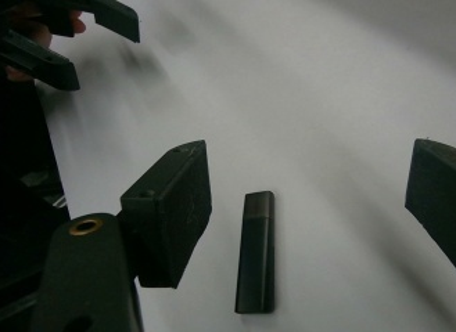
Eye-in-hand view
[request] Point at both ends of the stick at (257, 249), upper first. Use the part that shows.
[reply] (260, 191) and (253, 313)
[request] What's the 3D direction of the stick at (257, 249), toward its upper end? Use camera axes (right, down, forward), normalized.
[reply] x=0.11, y=-0.89, z=0.45
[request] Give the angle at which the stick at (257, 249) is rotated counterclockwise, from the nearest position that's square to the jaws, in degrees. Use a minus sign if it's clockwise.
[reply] -1
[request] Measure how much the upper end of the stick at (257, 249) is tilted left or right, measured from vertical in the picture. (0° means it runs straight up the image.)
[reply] right by 3 deg
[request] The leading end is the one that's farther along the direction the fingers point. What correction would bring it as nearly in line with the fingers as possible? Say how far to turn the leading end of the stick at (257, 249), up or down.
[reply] turn it down by 46 deg
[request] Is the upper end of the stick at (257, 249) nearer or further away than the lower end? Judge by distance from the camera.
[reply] further away
